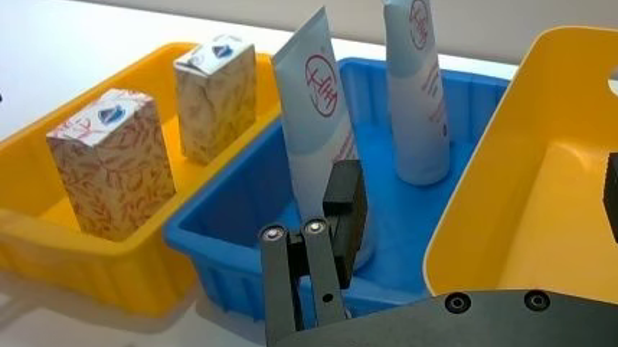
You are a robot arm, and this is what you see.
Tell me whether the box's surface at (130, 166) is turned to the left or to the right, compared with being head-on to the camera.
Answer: Right
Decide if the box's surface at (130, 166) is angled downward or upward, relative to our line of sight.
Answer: Down
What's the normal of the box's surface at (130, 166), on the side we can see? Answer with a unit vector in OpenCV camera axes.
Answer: (0.85, 0.28, -0.45)
